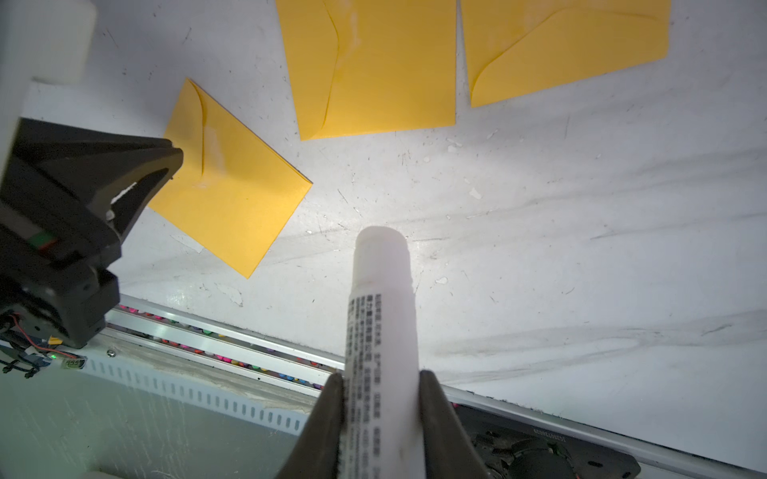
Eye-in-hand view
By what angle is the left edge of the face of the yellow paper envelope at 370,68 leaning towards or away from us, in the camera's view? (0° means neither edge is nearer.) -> Away from us by 7°
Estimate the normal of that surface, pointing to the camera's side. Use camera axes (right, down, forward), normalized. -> (-0.09, 0.41, -0.91)
